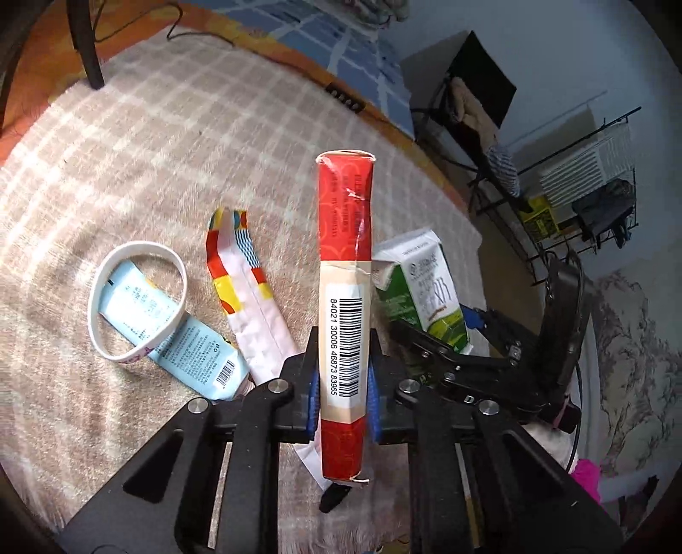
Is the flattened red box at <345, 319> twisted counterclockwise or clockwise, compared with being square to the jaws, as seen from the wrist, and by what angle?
0°
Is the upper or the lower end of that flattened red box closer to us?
the upper end
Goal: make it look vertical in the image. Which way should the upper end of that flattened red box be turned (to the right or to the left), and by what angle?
turn it to the left by 1°
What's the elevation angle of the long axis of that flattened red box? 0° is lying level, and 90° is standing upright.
22°
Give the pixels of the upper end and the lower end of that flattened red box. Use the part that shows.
<346, 150> and <343, 485>
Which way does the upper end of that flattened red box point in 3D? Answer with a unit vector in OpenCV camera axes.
(0.01, -0.99, -0.11)
